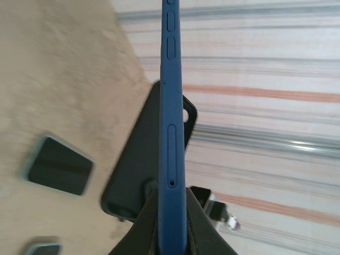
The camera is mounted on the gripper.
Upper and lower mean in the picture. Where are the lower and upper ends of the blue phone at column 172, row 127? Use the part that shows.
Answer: column 172, row 254 and column 171, row 0
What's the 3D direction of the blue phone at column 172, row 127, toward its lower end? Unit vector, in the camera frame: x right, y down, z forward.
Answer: x=0.00, y=0.94, z=-0.35
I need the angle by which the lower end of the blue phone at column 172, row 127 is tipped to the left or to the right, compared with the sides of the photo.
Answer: 0 degrees
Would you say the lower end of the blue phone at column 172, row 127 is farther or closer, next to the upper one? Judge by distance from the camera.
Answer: closer
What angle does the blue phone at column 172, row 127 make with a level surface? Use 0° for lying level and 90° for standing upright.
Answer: 12 degrees
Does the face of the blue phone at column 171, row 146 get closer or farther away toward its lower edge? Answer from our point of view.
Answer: closer
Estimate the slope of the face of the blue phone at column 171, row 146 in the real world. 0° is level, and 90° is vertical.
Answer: 77 degrees
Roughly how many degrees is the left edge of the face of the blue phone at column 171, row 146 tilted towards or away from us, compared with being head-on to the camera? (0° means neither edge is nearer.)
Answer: 0 degrees
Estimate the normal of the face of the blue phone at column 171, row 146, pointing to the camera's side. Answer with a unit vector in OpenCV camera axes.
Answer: x=-0.01, y=-0.35, z=-0.94
